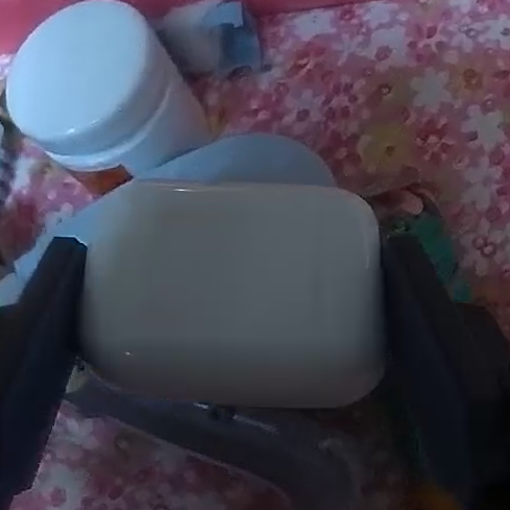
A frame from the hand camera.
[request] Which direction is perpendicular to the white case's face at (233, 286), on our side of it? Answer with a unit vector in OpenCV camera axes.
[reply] (-0.05, -0.37, -0.93)
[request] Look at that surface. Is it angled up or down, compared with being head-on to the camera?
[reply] Up
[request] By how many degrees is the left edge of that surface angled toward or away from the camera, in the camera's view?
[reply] Away from the camera by 5°
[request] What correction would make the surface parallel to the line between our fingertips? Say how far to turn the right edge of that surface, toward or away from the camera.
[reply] Turn it away from the camera by 4°
